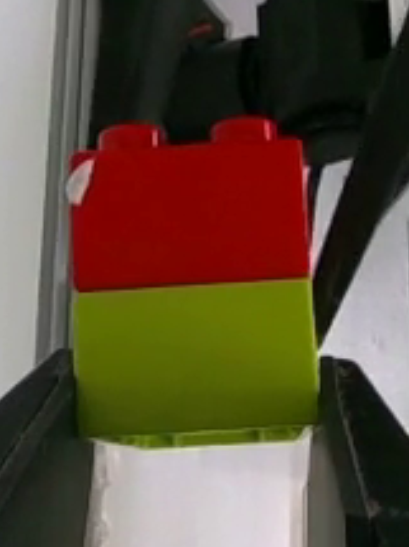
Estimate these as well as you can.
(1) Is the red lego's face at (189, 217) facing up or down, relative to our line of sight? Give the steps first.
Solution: Normal (right, down, forward): (-0.04, -0.22, -0.97)
Result: Up
